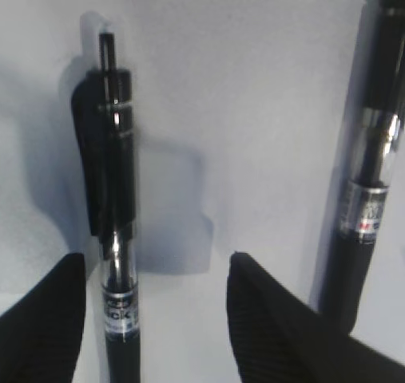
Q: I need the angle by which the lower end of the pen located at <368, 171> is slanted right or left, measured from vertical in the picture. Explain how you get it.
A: Ends: lower <337, 329>; upper <400, 0>
Result: 11° left.
